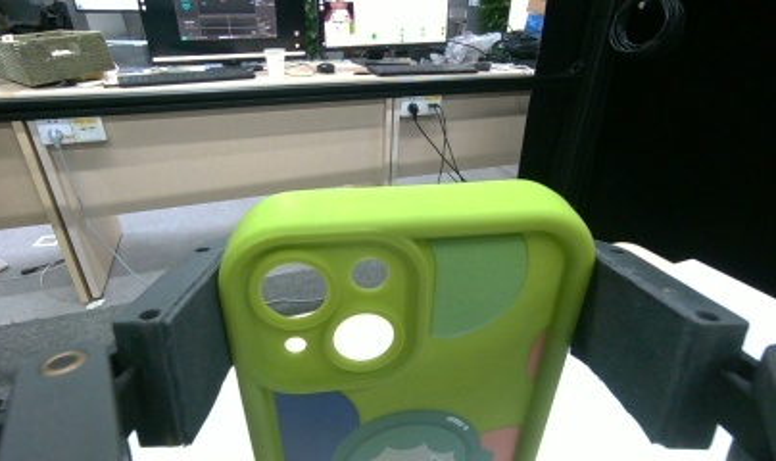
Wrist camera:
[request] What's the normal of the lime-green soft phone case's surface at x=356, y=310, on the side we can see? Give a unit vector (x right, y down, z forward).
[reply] (0.14, 0.37, -0.92)
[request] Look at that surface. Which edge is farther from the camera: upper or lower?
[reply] the lower edge
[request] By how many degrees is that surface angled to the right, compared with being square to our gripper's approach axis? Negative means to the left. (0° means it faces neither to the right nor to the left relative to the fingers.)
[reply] 5
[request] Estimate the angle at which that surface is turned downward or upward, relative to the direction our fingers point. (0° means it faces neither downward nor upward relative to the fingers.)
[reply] downward by 4°
